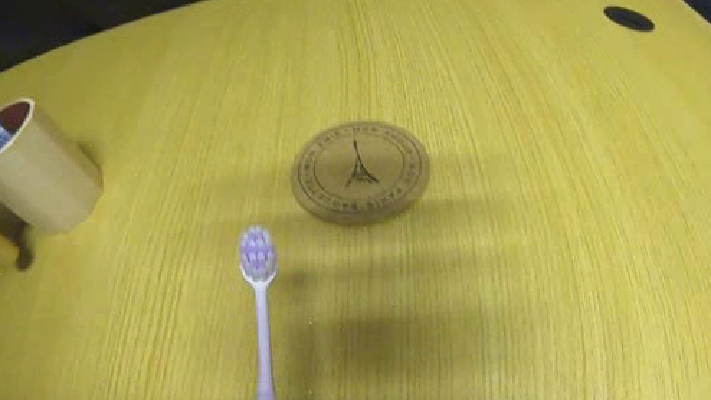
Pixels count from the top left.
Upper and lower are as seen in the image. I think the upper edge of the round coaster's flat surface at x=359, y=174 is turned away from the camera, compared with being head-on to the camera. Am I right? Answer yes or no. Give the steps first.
Normal (right, down, forward): (-0.16, -0.59, -0.79)
Result: Yes
